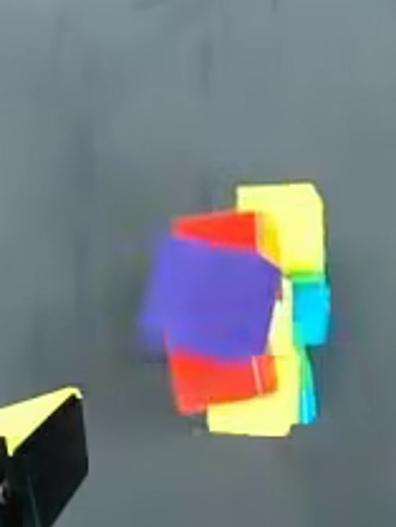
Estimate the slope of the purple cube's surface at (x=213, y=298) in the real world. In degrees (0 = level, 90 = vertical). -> 1°
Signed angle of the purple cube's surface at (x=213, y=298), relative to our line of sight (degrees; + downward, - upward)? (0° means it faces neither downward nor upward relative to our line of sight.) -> -3
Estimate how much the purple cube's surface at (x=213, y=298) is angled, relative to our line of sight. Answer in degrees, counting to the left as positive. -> 17
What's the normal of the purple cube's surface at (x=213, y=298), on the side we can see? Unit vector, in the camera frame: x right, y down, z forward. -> (-0.32, -0.12, -0.94)
